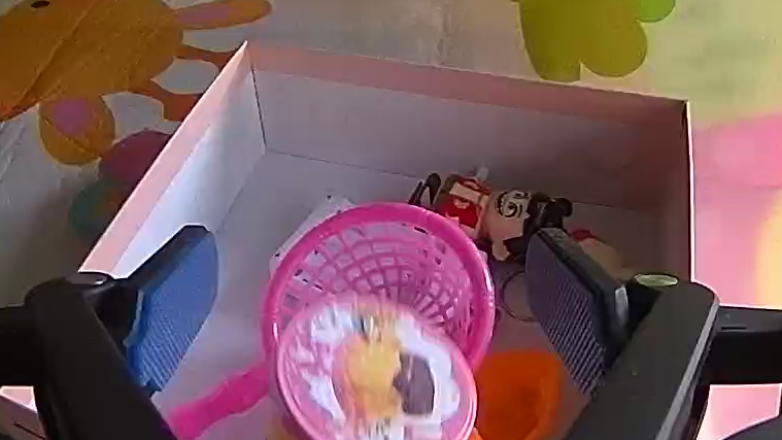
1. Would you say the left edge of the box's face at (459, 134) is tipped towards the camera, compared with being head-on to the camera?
no
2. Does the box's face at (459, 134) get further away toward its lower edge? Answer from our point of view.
yes
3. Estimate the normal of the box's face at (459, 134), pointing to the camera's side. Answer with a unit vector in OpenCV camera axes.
(-0.29, 0.66, -0.69)
